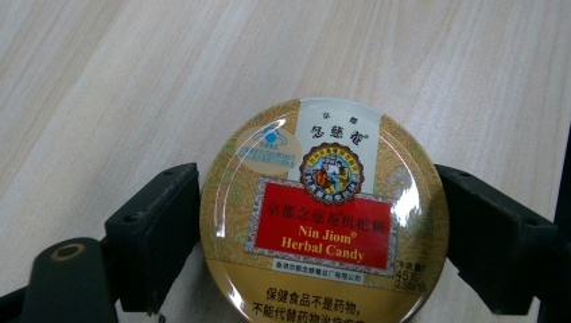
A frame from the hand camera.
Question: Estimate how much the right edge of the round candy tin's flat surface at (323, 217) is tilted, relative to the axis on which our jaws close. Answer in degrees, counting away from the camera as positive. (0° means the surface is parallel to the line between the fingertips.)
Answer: 1

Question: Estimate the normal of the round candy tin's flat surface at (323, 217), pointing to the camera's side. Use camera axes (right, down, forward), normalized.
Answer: [0.02, -0.21, -0.98]

